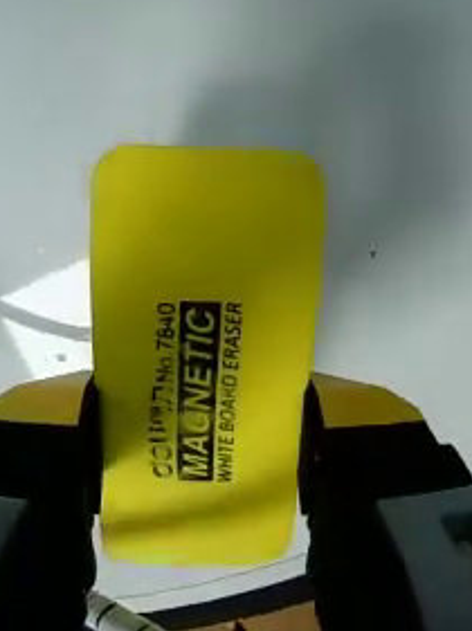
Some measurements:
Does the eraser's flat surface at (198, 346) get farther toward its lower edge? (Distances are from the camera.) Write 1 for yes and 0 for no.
1

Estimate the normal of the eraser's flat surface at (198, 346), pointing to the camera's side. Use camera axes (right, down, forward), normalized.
x=0.11, y=0.21, z=-0.97

